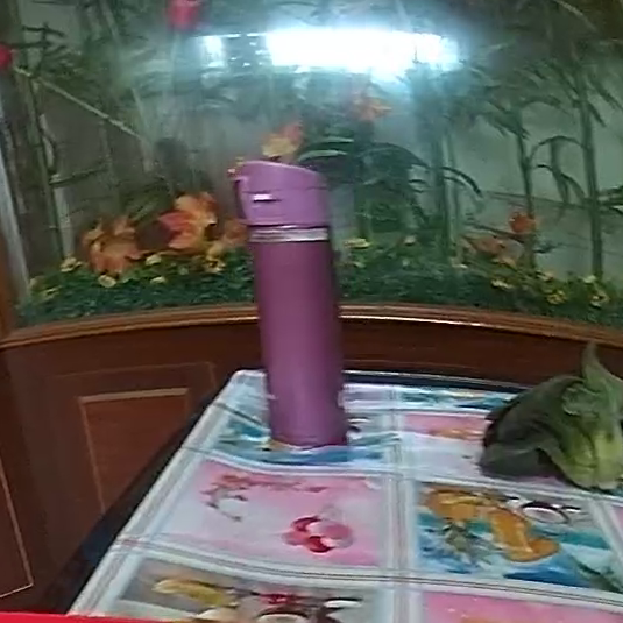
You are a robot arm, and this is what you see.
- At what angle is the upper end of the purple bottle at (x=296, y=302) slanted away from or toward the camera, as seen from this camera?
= 9° toward the camera.
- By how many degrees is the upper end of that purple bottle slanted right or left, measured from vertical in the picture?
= 7° left.
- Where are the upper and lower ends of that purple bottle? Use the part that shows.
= (x=275, y=159) and (x=309, y=447)
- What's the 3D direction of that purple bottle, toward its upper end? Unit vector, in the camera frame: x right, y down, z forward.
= x=-0.06, y=-0.98, z=-0.17
